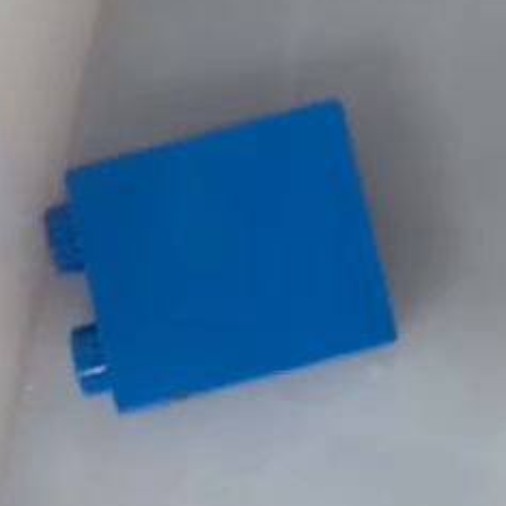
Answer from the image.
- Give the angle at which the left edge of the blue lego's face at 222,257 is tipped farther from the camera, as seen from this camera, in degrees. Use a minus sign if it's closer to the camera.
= 3
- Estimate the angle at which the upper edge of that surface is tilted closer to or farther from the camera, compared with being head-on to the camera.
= Farther from the camera by 3°
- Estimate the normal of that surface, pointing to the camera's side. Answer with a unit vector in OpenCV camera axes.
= [-0.04, -0.05, -1.00]
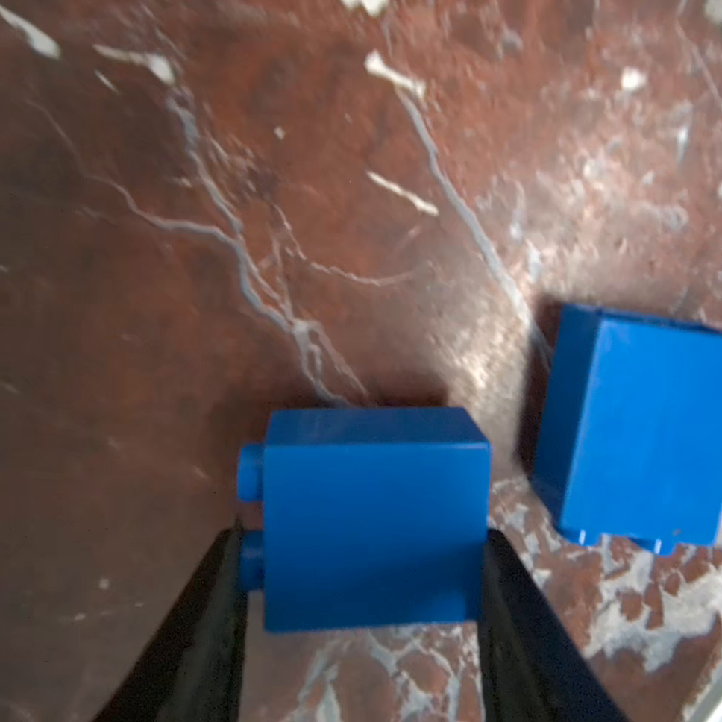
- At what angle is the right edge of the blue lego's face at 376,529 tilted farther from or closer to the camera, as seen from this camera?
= Farther from the camera by 8°
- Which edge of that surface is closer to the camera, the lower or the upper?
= The upper edge
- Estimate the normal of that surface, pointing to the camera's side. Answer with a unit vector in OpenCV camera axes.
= [0.09, 0.27, -0.96]
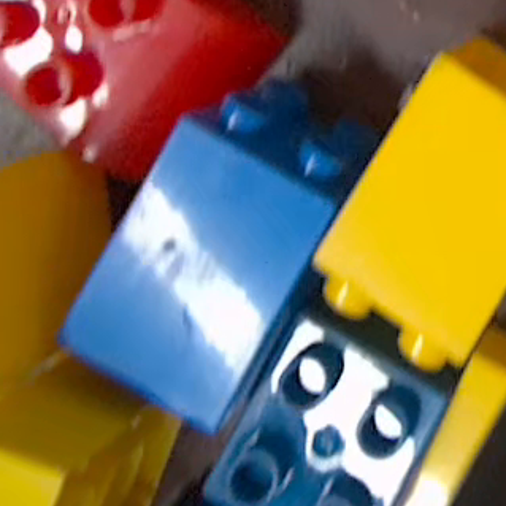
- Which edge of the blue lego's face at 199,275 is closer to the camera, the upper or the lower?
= The upper edge
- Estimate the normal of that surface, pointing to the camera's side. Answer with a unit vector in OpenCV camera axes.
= [-0.34, 0.23, -0.91]
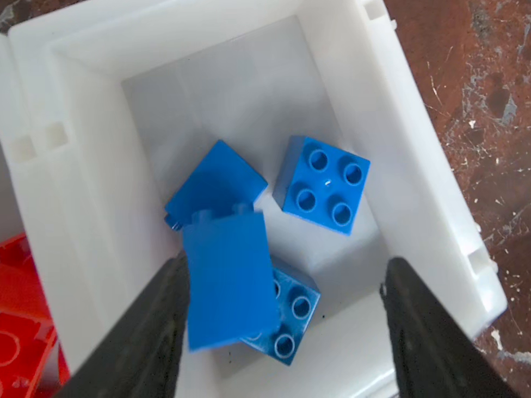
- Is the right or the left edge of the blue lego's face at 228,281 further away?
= The left edge
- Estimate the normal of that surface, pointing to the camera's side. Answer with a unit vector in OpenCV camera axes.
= [-0.07, -0.01, -1.00]
